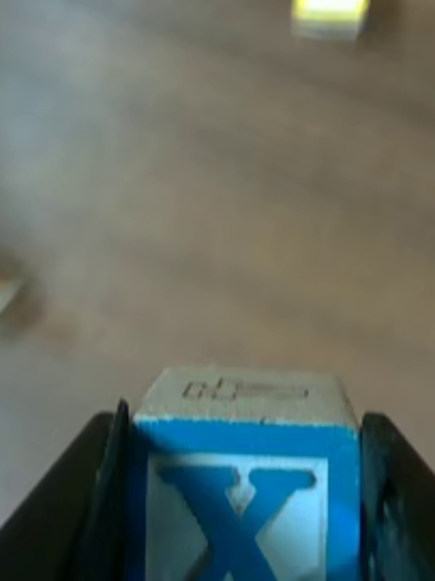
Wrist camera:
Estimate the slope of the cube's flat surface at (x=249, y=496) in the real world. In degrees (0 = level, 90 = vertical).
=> 8°
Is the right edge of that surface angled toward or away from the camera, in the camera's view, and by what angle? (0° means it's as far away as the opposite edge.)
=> 2° away
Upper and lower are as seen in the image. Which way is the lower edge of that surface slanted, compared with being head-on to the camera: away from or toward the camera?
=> away
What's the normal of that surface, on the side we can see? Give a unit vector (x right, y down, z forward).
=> [-0.01, 0.17, -0.99]
